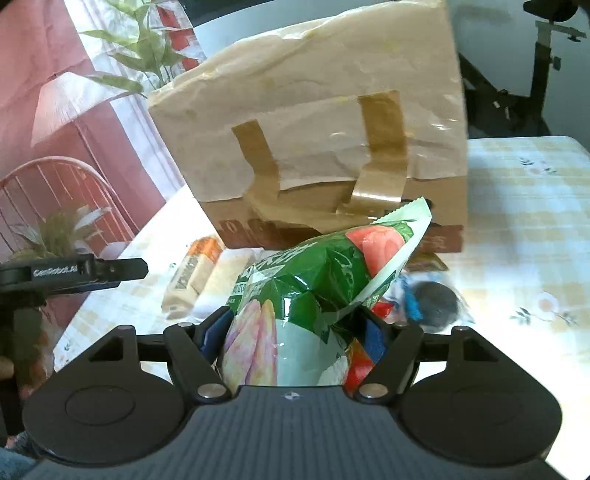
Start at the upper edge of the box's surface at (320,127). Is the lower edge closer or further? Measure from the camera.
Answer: Further
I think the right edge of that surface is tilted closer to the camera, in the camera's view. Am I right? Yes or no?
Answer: Yes
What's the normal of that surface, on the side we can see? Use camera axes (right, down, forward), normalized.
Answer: (-0.34, 0.70, -0.63)
